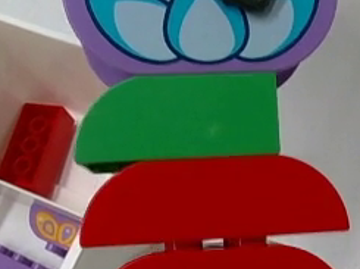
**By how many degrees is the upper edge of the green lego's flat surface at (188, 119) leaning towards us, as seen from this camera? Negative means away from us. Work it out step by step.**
Normal (right, down, forward): [-0.07, -0.27, -0.96]
Result: -17

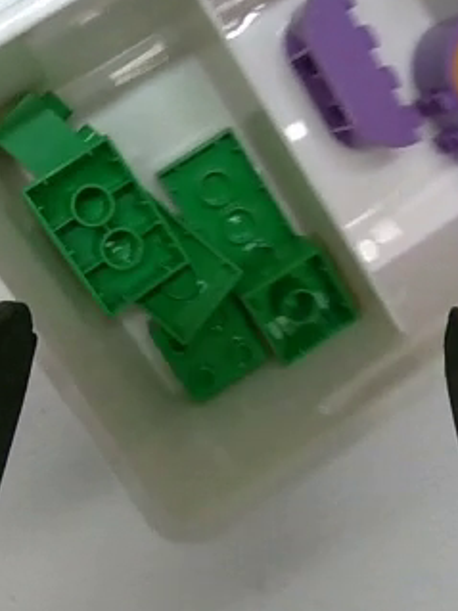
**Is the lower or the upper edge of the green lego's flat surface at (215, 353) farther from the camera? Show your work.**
Normal (right, down, forward): [0.13, 0.25, -0.96]
Result: the lower edge

